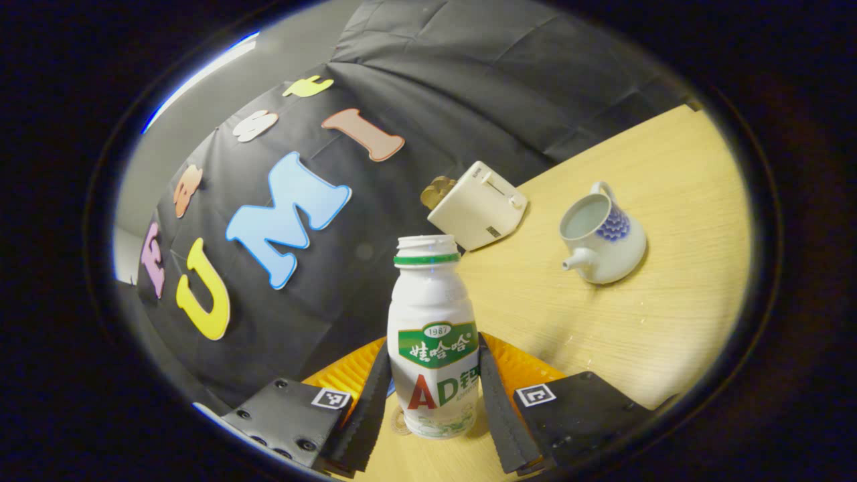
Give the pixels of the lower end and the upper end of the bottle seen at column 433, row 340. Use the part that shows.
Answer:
column 439, row 439 and column 428, row 235
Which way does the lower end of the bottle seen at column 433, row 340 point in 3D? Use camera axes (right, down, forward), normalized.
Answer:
[0.04, 0.98, -0.19]
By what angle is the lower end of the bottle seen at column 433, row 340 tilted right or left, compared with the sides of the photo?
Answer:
right by 3°
